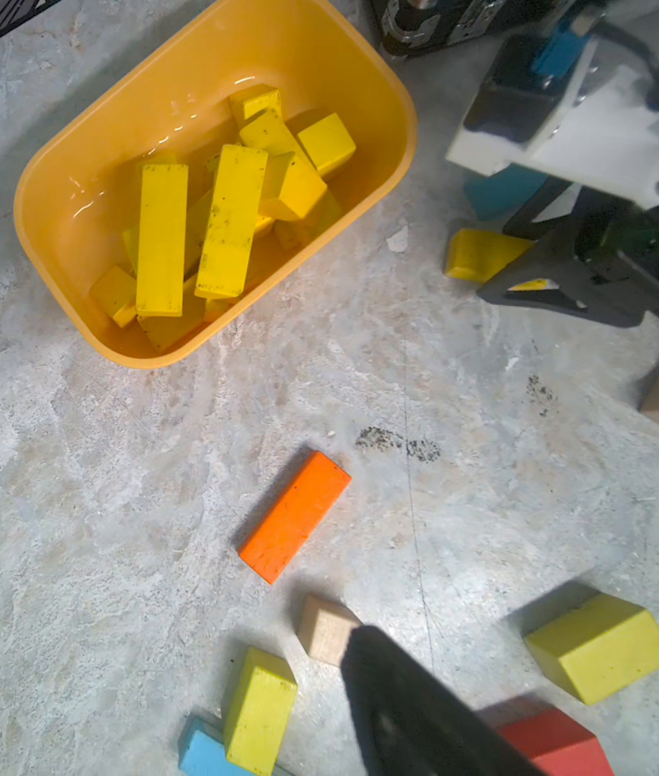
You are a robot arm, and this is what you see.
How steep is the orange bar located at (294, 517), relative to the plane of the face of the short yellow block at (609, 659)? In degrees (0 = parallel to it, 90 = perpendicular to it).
1°

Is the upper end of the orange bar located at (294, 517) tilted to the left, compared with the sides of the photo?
no

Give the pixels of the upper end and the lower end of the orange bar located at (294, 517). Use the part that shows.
(335, 463) and (254, 570)

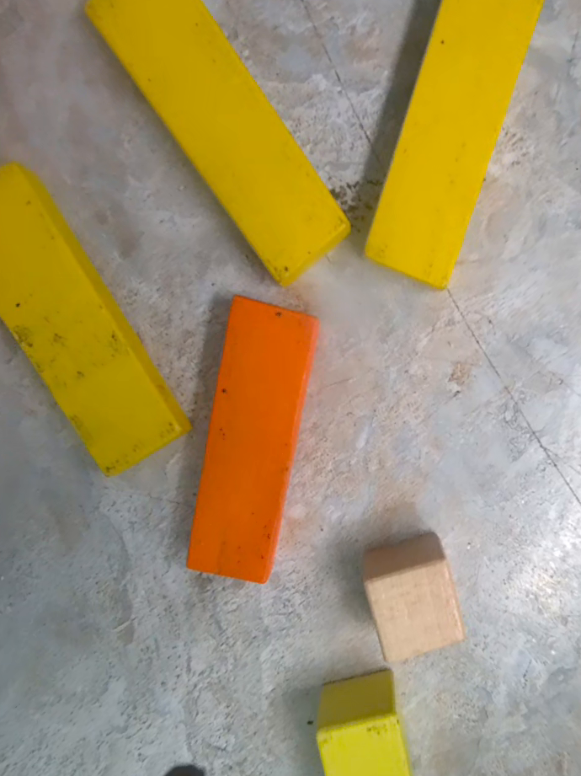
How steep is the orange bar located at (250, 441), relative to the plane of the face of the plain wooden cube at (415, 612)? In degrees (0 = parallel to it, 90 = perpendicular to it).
1°

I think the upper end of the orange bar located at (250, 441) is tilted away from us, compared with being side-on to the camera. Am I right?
no

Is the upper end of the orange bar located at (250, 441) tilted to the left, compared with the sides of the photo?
no

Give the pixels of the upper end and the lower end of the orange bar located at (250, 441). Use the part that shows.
(275, 305) and (225, 578)

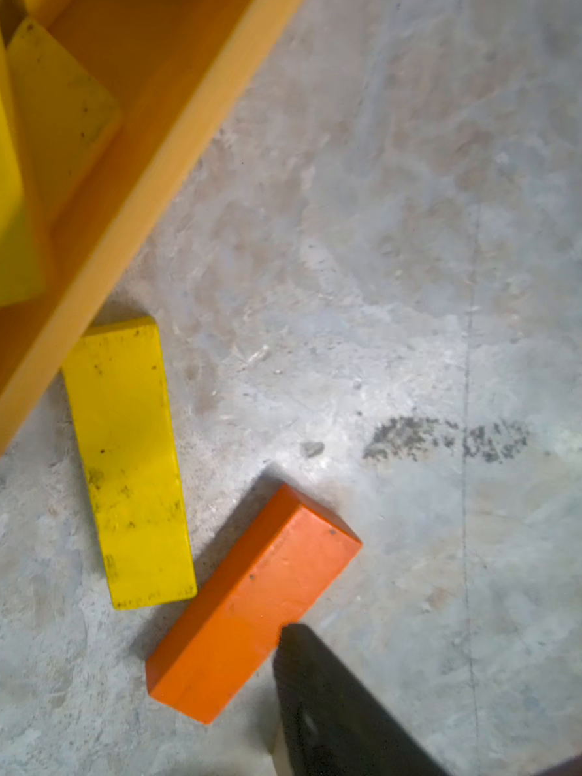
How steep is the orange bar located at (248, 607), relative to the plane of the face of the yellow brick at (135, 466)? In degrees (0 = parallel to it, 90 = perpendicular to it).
0°

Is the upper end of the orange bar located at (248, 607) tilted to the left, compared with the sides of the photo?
no

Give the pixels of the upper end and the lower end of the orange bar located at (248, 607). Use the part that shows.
(327, 509) and (163, 713)

